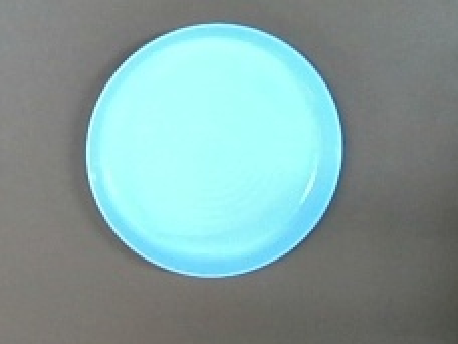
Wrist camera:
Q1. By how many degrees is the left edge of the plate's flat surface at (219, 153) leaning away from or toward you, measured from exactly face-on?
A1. 5 deg toward

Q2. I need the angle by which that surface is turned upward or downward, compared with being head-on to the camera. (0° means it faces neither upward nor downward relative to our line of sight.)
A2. 5 deg down

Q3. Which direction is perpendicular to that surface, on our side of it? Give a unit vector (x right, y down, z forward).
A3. [0.10, 0.10, -0.99]

